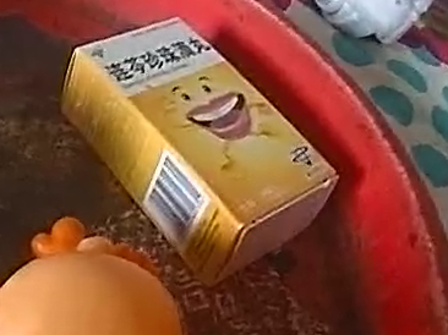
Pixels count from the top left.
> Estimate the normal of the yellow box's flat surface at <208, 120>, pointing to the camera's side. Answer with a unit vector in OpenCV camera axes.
(0.34, -0.67, -0.66)
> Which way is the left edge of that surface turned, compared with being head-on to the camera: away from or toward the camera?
toward
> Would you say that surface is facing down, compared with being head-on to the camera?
no
